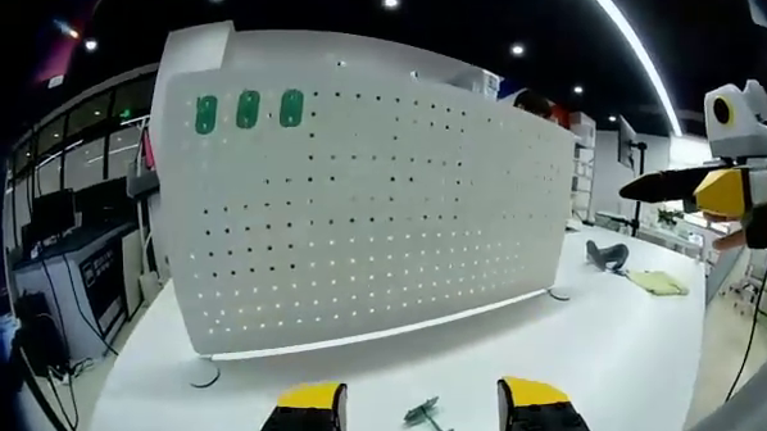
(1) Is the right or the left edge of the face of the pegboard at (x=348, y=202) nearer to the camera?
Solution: Left
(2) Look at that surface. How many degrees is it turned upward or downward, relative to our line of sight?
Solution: Down by 7 degrees
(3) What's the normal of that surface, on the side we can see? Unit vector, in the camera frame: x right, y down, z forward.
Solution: x=0.35, y=0.17, z=-0.92
